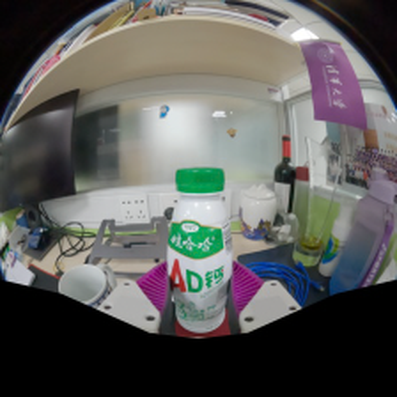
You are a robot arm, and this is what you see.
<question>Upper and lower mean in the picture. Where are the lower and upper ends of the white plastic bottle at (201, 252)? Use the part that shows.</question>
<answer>(198, 332) and (203, 168)</answer>
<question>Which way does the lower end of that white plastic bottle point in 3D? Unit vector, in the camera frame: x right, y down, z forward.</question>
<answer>[-0.03, 1.00, 0.02]</answer>
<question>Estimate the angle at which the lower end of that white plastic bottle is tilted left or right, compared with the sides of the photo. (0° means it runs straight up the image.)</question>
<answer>2° left</answer>
